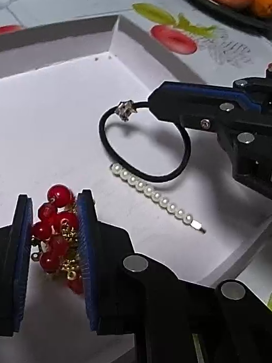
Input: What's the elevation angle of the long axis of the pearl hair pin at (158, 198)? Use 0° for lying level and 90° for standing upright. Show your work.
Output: Ends: left (111, 165); right (205, 232)
Axis, right to left (right, down, forward): x=-0.81, y=-0.58, z=0.08
Up: x=0.31, y=-0.54, z=-0.78
Result: 0 degrees
